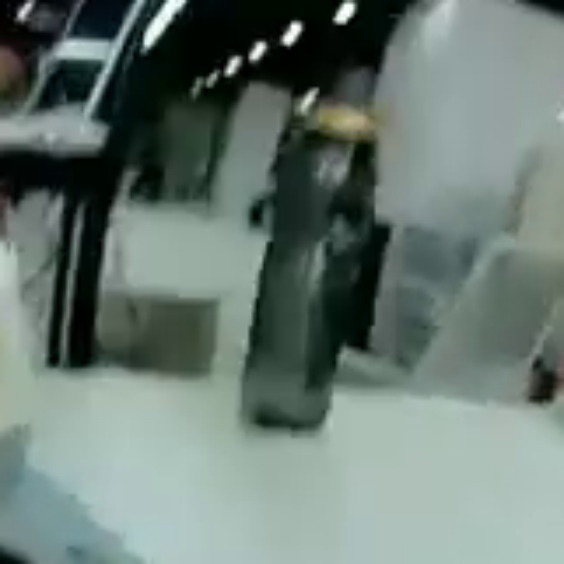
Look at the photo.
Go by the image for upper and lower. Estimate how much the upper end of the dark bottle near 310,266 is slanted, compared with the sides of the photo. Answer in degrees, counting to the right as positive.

10

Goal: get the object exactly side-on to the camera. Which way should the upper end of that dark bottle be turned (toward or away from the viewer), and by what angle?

Turn it 2 degrees away from the viewer.

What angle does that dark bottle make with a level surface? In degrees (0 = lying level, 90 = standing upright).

88 degrees.

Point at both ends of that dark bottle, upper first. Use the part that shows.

343,105 and 287,429

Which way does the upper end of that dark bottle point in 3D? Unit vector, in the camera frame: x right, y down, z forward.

(0.15, -0.99, -0.06)

